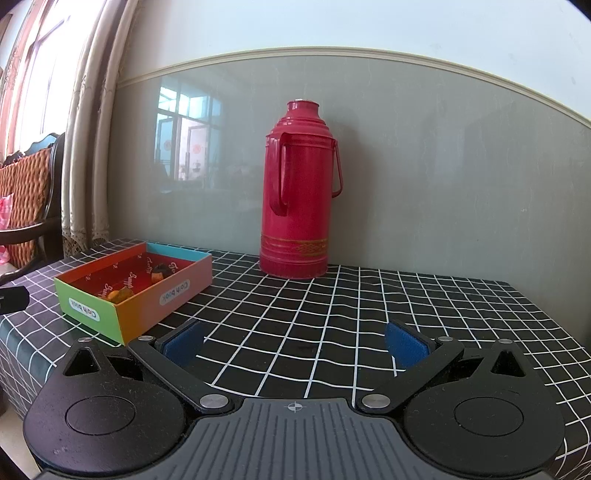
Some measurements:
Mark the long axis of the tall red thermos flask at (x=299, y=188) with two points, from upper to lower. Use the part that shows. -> (x=307, y=100) and (x=291, y=278)
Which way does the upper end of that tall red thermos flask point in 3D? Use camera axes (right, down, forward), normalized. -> [0.09, -0.97, -0.24]
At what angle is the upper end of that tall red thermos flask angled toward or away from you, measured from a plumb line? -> 0°
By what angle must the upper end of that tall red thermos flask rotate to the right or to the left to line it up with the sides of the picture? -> turn it left by 5°
